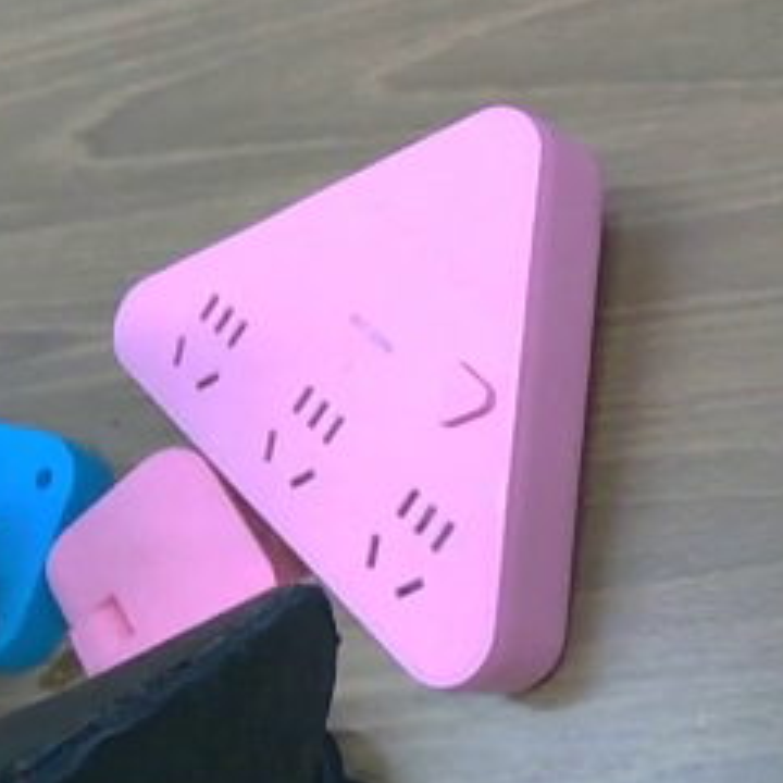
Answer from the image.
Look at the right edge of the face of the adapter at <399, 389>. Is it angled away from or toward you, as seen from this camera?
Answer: toward me
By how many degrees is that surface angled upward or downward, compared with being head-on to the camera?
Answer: 14 degrees upward
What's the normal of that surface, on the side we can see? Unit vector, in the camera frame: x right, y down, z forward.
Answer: [-0.61, -0.19, -0.77]
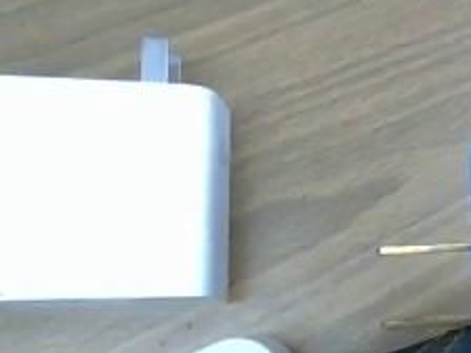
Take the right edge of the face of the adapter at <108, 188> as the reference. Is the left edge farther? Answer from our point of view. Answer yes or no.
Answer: yes
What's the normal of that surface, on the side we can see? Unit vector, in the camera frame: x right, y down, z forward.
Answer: [-0.16, -0.20, -0.97]
